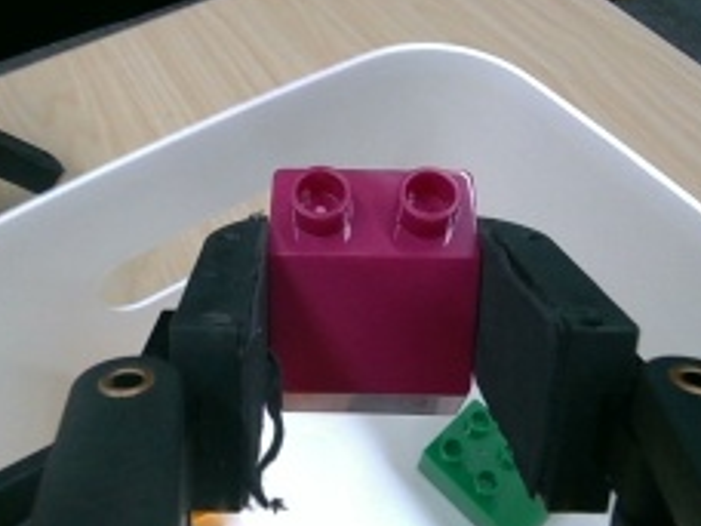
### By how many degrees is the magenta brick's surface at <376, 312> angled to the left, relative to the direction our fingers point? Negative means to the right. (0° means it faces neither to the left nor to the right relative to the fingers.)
2

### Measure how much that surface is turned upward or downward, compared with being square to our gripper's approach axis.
2 deg down.

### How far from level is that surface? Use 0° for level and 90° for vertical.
55 deg.

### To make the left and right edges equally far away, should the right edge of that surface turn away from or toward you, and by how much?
Turn it 3 deg toward me.

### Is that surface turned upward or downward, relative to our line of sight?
Down.

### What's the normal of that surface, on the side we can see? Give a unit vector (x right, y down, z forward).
x=0.02, y=0.38, z=-0.92

